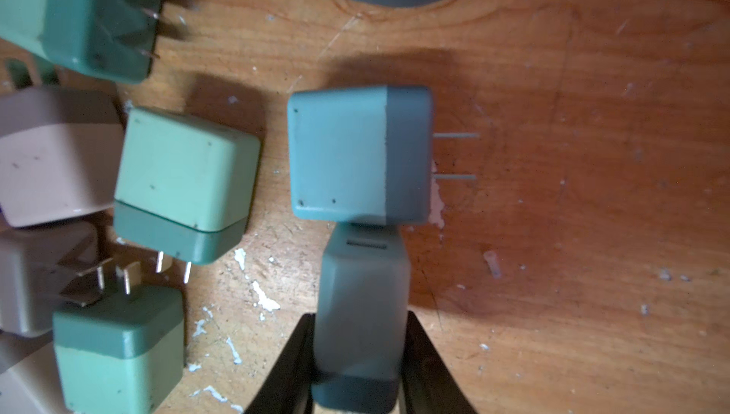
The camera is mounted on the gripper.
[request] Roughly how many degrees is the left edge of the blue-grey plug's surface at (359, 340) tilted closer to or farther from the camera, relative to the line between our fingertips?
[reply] 0°
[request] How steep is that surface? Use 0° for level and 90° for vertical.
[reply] 8°
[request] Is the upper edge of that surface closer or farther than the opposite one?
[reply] closer
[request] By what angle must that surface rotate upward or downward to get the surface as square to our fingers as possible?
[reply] turn it 21° down
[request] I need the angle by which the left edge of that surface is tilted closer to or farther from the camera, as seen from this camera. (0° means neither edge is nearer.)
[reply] 0°
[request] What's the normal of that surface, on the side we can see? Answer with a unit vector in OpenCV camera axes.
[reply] (0.02, 0.19, -0.98)
